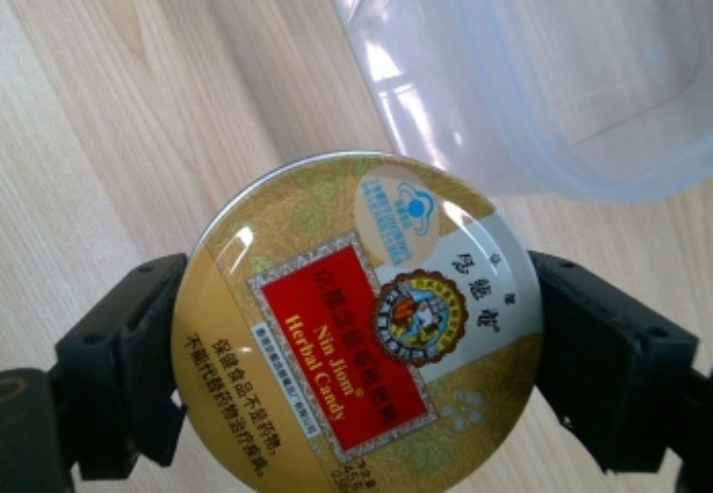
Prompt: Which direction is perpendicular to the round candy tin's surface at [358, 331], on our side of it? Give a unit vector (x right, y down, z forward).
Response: [0.15, 0.13, -0.98]

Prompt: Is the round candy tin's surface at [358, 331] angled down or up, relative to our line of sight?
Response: down

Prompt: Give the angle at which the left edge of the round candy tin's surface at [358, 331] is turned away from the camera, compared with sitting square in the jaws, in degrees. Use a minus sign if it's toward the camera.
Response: -3

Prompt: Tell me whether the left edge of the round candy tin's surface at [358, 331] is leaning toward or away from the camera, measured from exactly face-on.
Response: toward

